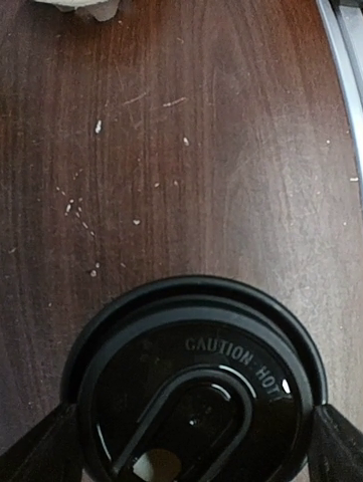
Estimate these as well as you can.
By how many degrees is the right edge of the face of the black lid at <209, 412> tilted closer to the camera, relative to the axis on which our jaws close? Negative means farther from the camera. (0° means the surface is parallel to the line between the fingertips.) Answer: 2
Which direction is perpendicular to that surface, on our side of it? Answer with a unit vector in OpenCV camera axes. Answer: (-0.07, -0.13, -0.99)
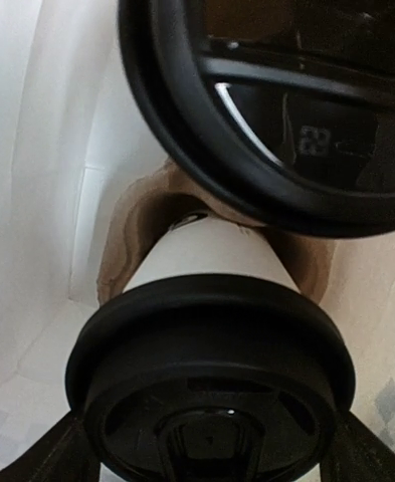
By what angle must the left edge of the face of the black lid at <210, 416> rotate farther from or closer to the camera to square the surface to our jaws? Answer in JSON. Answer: {"turn": "farther", "degrees": 1}
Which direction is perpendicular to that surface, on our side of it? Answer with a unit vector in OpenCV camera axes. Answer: (-0.02, 0.35, -0.94)
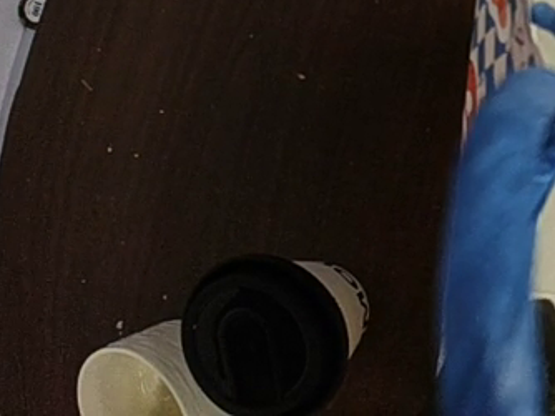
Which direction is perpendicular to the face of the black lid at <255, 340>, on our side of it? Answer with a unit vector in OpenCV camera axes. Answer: (-0.38, -0.03, -0.92)
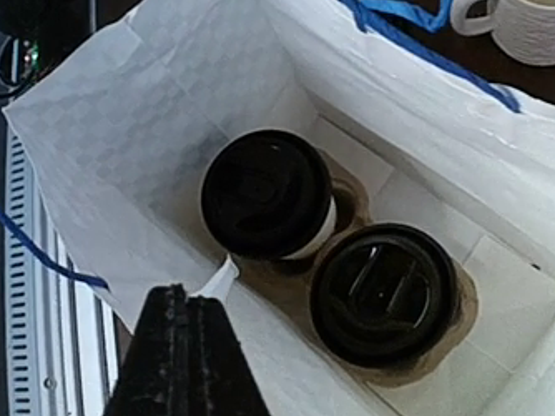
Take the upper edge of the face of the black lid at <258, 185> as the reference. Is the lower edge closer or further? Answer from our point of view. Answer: closer
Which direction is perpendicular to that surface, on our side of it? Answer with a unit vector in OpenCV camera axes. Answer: (-0.28, -0.22, -0.93)
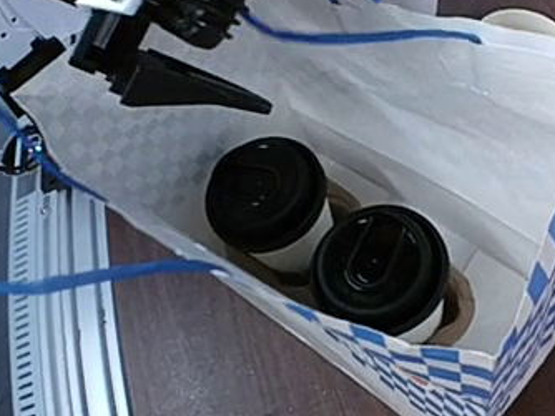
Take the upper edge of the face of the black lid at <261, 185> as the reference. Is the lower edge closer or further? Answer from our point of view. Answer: closer
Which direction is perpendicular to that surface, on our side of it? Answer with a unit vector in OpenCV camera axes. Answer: (-0.25, -0.44, -0.86)
